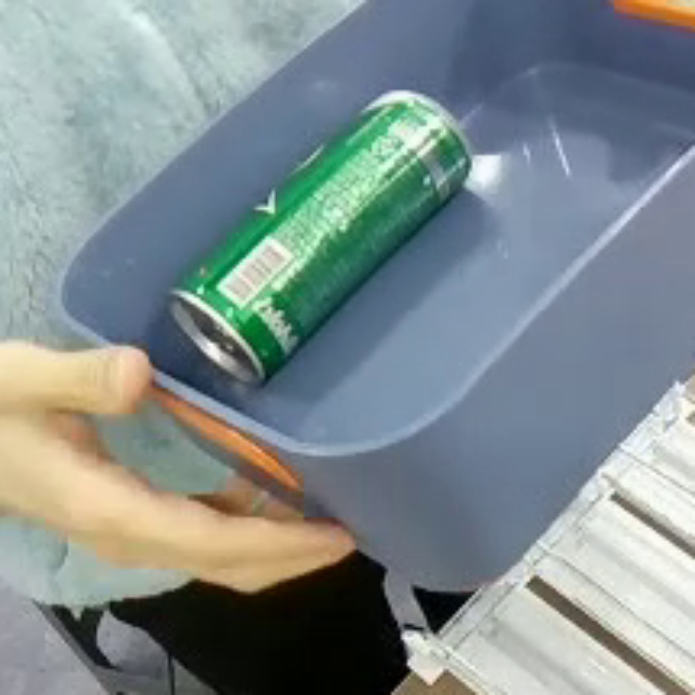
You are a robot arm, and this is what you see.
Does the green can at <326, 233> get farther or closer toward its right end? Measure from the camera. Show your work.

Ends: right <451, 115>; left <206, 356>
Axis, left to right (right, down, forward): (0.64, -0.70, 0.33)
Result: Farther.

